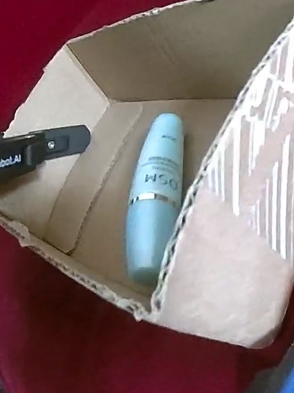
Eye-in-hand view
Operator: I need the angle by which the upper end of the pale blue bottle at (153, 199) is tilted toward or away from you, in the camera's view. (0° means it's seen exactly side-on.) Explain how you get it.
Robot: Ends: upper (172, 113); lower (145, 286)
Axis, lower to upper (right, down, forward): [0.15, -0.88, 0.46]
Result: away by 29°
